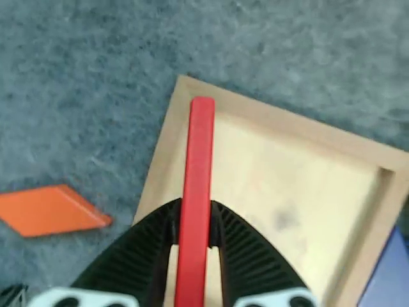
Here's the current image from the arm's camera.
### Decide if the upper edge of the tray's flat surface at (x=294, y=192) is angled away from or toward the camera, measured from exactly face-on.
toward

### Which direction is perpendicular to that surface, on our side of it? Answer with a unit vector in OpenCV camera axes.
[-0.13, 0.11, -0.99]

